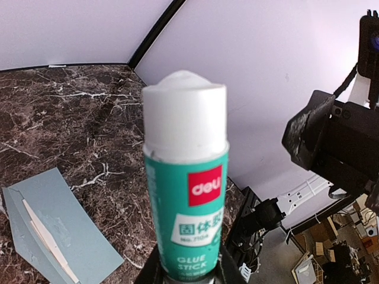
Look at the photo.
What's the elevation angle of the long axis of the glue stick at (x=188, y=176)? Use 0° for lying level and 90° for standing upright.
46°
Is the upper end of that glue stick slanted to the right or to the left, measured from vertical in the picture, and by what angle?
0°
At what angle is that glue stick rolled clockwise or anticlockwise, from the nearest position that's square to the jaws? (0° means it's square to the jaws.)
1° clockwise
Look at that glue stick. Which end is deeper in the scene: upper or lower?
lower
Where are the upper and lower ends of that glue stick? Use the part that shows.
(x=187, y=70) and (x=188, y=283)
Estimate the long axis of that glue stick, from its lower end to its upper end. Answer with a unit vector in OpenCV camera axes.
x=0.00, y=-0.96, z=-0.29
